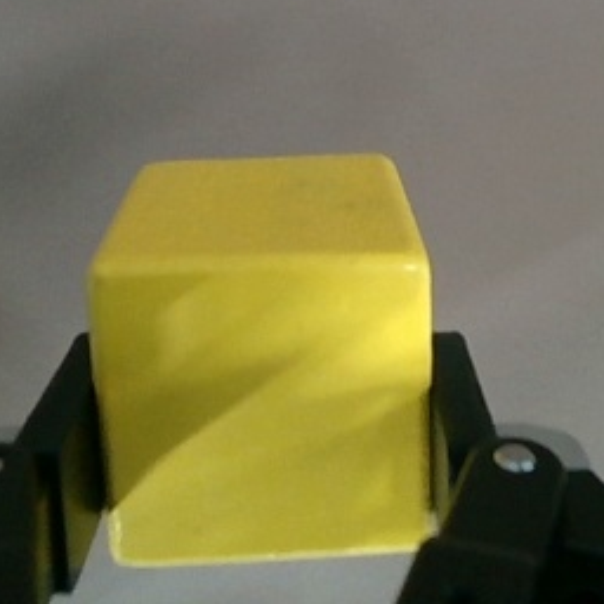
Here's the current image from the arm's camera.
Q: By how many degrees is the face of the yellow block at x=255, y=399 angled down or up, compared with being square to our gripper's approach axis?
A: Down by 1°.
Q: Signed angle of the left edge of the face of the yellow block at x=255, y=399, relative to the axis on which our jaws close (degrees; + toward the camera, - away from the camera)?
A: 1
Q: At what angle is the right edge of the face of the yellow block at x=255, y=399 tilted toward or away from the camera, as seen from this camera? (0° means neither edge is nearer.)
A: Toward by 3°.
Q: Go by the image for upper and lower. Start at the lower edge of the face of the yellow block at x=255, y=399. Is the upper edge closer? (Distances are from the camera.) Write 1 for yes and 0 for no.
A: 1
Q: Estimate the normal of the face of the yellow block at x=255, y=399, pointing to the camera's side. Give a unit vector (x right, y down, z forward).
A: x=-0.01, y=0.40, z=-0.91
